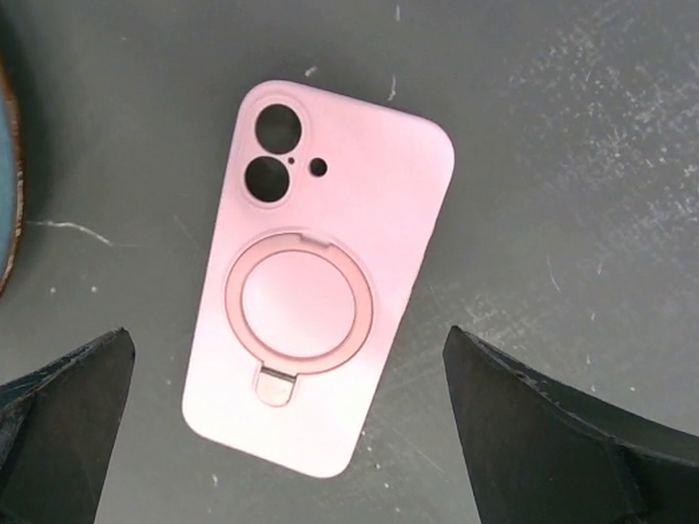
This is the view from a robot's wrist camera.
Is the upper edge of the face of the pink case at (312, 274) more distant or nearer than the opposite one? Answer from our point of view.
Nearer
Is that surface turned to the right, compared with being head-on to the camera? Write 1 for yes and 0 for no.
0
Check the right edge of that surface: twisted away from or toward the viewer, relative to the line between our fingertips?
Toward
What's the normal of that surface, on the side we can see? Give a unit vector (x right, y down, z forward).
[-0.11, 0.30, -0.95]
